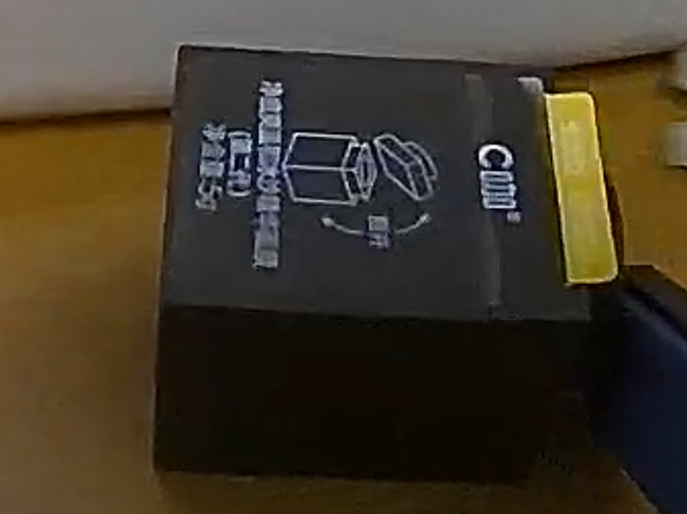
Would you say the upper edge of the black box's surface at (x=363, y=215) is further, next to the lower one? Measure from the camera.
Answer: yes
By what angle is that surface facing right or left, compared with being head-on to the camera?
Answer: right by 7 degrees
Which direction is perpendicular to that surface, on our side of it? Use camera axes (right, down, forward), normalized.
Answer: [0.09, -0.56, -0.82]
